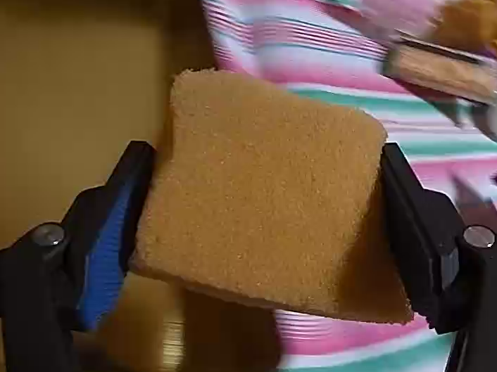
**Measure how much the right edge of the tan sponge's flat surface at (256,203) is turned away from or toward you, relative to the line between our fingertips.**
away by 6 deg

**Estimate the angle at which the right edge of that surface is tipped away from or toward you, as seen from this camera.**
away by 6 deg

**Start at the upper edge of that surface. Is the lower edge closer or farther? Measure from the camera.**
closer

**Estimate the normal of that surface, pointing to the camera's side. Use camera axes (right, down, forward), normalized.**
(0.09, -0.32, -0.94)

